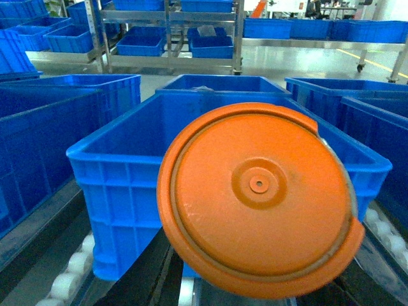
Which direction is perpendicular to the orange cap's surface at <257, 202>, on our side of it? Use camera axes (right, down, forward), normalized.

[-0.03, -0.13, -0.99]

